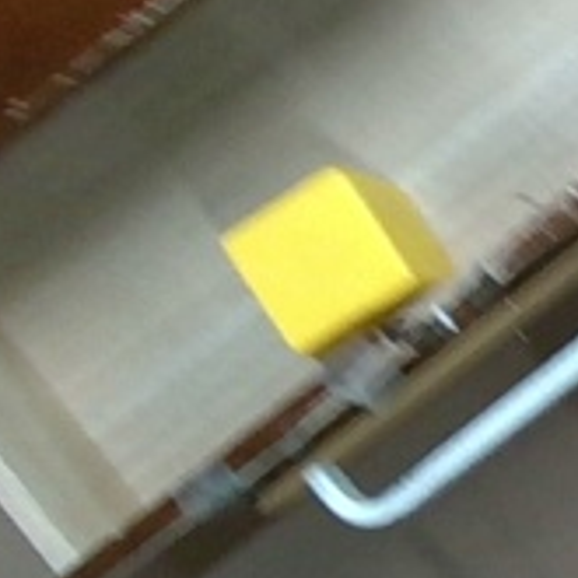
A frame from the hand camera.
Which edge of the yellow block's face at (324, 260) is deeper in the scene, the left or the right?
Left
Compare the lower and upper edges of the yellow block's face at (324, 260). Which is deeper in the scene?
Upper
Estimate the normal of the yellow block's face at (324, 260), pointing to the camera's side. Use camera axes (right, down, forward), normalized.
[-0.48, -0.12, -0.87]
